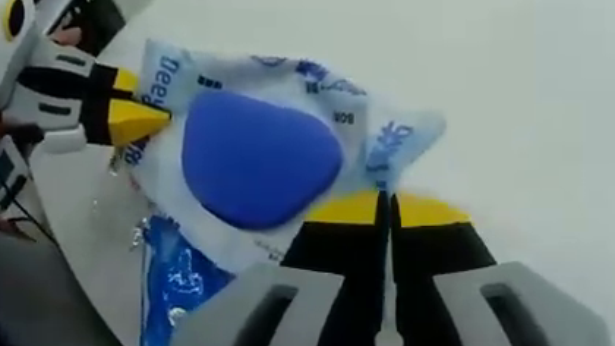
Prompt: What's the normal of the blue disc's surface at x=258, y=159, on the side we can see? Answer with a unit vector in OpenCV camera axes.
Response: (-0.37, -0.25, -0.90)

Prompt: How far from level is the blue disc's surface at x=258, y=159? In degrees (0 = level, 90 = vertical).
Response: 10 deg

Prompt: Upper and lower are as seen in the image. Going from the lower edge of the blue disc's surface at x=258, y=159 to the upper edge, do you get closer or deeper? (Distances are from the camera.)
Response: deeper

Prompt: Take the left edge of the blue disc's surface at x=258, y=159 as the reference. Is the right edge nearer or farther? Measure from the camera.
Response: nearer

